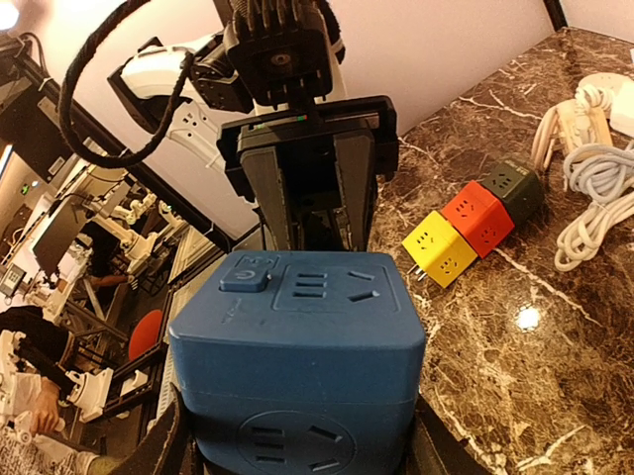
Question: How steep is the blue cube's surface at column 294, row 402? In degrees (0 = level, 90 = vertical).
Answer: 64 degrees

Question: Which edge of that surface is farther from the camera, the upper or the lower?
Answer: lower

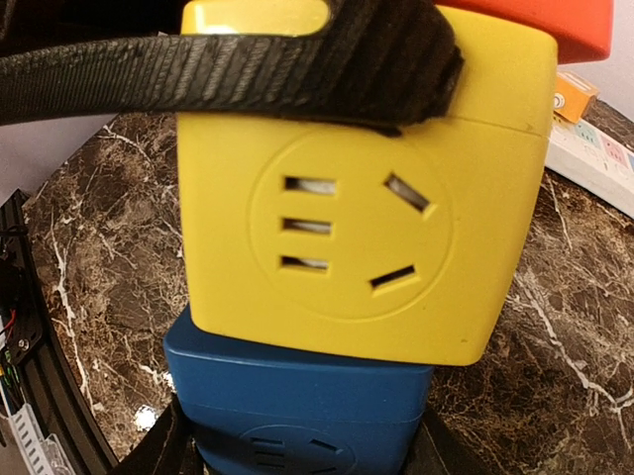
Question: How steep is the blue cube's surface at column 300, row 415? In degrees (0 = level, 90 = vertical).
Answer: 48 degrees

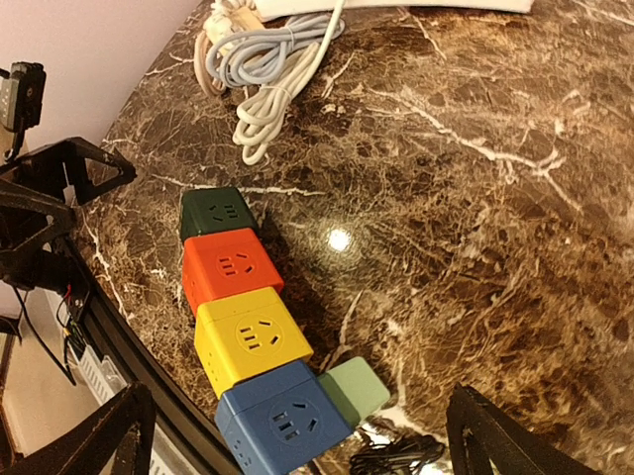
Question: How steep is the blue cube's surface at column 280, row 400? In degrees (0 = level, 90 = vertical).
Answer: 51 degrees

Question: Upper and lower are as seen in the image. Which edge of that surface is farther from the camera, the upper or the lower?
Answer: upper

